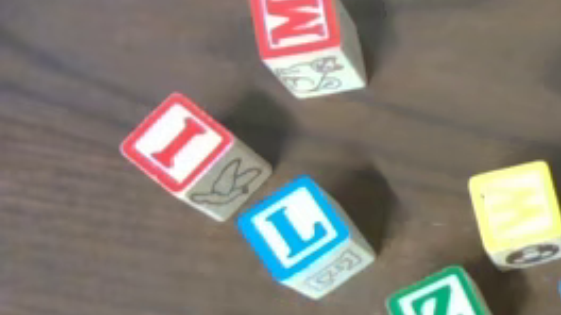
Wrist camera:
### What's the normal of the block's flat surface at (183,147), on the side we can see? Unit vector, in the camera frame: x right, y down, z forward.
(-0.38, -0.38, -0.84)

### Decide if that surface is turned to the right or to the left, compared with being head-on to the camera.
To the left

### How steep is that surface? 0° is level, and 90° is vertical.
0°

